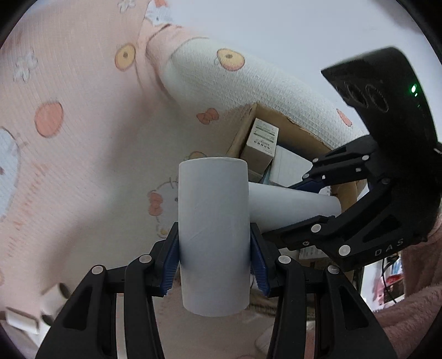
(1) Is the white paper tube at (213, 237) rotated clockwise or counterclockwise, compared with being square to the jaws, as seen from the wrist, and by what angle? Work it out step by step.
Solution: Ends: upper (211, 157); lower (216, 316)
Axis, lower to upper (right, down, forward): [-0.03, -0.98, 0.20]
Fingers: [-0.02, -0.24, 0.97]
Result: 2° CCW
